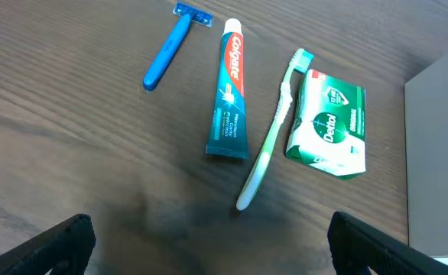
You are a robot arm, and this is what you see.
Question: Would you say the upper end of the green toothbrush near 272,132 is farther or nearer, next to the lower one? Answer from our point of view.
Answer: Farther

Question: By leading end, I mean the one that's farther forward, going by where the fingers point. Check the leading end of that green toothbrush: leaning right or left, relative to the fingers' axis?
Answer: Right

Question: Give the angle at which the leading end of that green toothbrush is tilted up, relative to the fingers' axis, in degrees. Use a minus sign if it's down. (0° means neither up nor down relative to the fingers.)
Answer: 32

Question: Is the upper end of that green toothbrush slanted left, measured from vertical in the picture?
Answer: Nope

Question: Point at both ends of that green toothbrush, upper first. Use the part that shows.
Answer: 300,48 and 245,212

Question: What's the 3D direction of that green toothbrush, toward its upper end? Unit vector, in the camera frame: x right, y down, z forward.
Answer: x=0.35, y=-0.78, z=0.52

